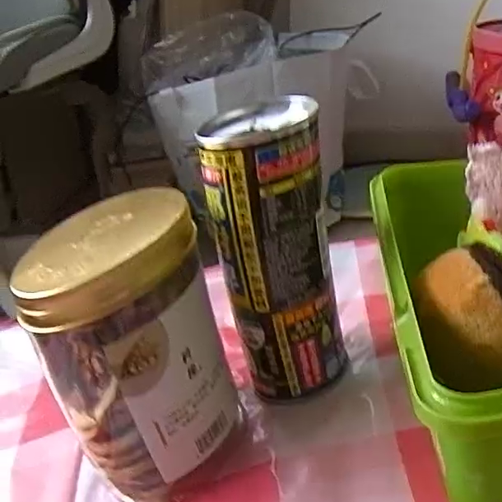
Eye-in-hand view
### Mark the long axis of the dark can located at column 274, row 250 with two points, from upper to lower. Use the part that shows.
column 255, row 102 and column 306, row 396

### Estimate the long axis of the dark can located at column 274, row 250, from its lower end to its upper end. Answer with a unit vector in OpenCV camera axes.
x=-0.22, y=-0.88, z=-0.42

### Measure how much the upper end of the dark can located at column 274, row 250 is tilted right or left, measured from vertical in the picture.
Left by 10 deg.

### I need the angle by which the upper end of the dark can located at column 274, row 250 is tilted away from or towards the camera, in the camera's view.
Towards the camera by 27 deg.

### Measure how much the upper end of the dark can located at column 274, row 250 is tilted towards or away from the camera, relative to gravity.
Away from the camera by 1 deg.

